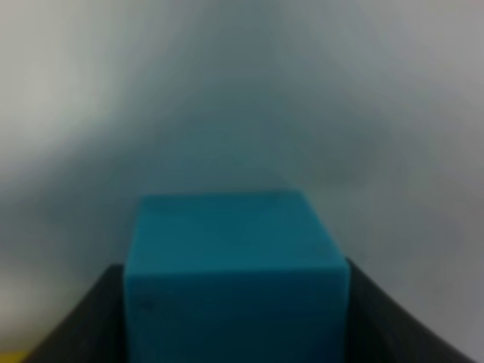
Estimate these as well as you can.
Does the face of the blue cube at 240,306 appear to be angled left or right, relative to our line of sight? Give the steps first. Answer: Normal (right, down, forward): x=0.14, y=0.27, z=-0.95
Result: Right.
